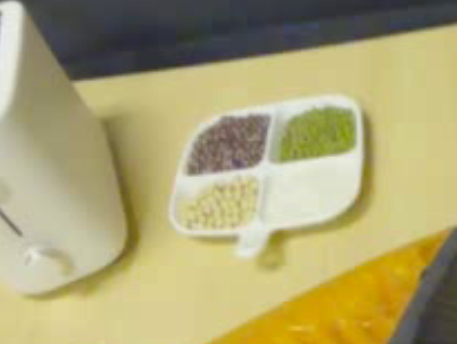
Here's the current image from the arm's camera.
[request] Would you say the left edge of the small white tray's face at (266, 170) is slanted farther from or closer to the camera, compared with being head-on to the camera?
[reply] farther
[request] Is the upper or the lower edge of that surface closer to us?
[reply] lower
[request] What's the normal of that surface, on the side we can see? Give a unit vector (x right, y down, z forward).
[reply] [-0.38, -0.67, -0.63]
